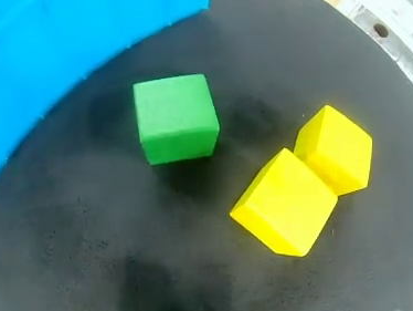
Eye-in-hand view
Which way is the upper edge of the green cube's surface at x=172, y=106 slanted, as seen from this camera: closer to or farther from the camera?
Farther from the camera.
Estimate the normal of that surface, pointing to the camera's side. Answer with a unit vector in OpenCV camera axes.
[0.05, -0.37, -0.93]
